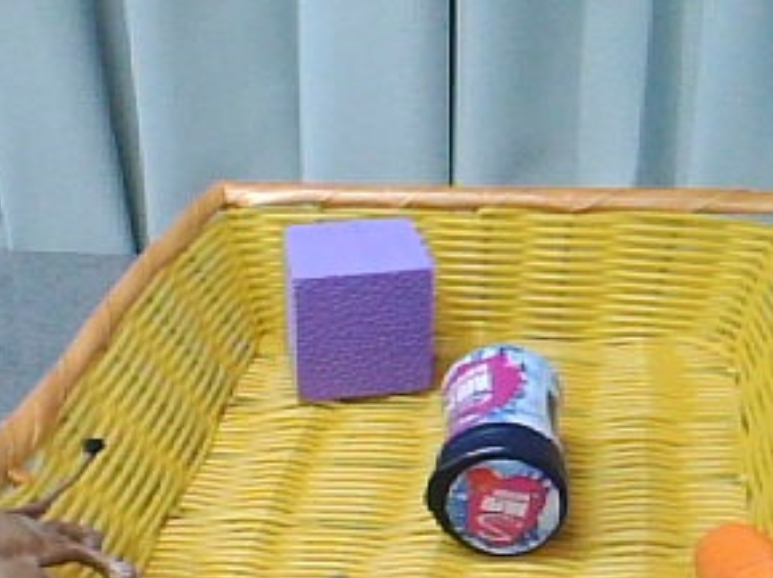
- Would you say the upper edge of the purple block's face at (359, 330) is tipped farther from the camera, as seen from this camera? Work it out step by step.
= Normal (right, down, forward): [0.18, 0.48, -0.86]
Result: no
